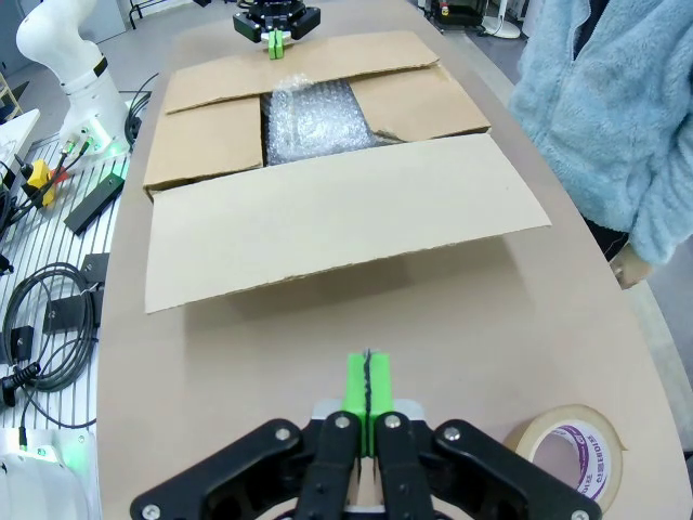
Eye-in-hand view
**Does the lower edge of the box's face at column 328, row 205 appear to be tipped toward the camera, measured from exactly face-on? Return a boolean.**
true

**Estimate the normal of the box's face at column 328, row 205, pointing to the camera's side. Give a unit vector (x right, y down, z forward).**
(-0.03, -0.54, -0.84)

